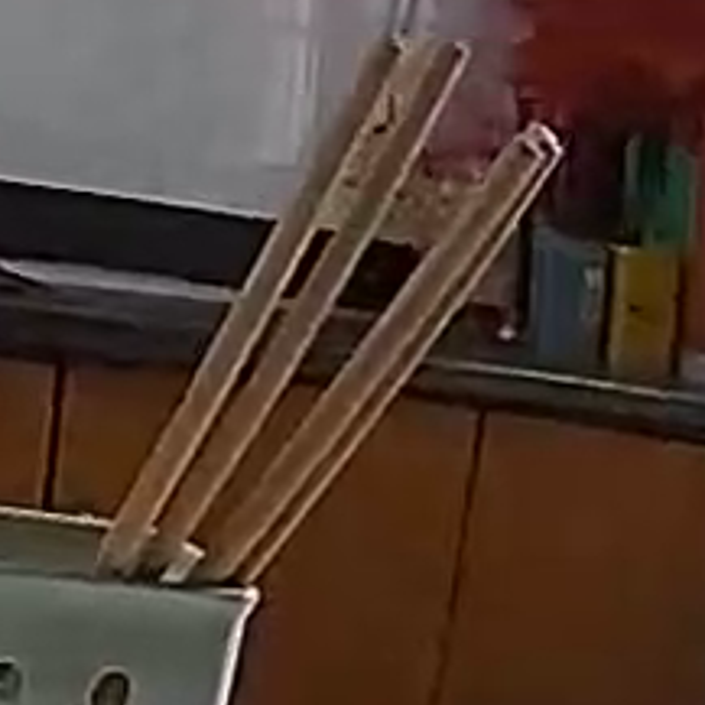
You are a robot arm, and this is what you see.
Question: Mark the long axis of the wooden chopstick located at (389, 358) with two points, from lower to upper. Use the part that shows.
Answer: (221, 582) and (550, 132)

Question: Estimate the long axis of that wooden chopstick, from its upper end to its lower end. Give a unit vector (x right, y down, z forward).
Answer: x=-0.60, y=0.78, z=0.16

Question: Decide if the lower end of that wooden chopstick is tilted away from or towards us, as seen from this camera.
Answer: Away

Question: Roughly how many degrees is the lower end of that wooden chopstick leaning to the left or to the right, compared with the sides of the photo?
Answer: Left by 36 degrees

